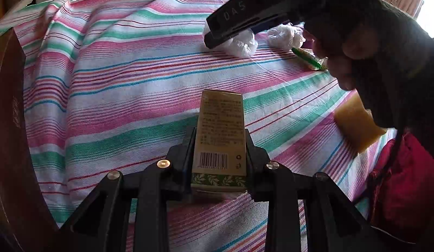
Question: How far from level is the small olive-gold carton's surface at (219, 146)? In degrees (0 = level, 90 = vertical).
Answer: 13 deg.

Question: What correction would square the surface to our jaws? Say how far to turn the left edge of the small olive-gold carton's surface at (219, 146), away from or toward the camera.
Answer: Turn it away from the camera by 1 deg.

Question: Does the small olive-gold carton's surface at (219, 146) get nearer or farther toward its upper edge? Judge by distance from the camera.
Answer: Farther.

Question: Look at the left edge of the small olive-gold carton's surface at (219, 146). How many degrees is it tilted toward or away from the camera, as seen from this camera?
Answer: Toward by 4 deg.

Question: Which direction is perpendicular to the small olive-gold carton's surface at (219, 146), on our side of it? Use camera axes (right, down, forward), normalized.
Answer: [0.04, -0.50, -0.87]

